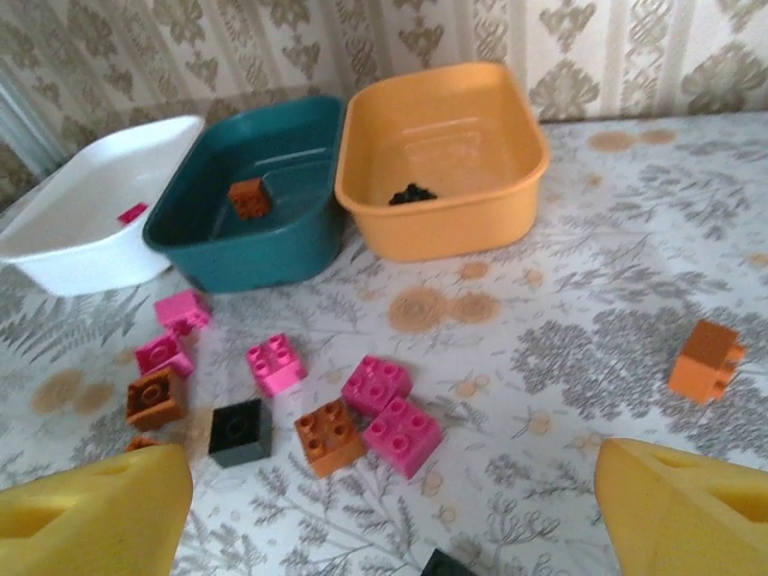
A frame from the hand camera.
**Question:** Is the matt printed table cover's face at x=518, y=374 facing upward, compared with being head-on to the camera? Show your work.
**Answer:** Normal (right, down, forward): x=-0.21, y=-0.70, z=-0.68
Result: Yes

